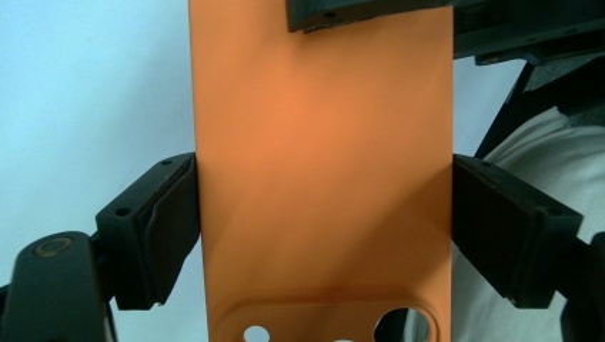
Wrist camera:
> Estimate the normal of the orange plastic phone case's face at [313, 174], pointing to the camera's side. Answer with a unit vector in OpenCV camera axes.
[0.03, 0.09, -1.00]
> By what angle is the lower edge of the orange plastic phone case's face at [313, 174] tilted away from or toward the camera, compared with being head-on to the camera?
6 deg away
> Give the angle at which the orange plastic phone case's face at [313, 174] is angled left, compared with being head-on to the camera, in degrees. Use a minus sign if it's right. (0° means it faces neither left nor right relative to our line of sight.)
-3
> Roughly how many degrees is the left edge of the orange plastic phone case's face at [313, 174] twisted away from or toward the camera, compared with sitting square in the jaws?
2 deg toward
